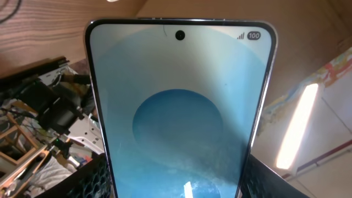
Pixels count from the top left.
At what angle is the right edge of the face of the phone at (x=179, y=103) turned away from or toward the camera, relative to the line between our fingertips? toward by 1°
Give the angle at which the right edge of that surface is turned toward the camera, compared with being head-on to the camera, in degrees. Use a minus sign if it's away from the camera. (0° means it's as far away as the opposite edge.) 0
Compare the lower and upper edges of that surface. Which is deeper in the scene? lower
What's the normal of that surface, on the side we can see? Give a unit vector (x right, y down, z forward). x=-0.02, y=0.40, z=-0.92
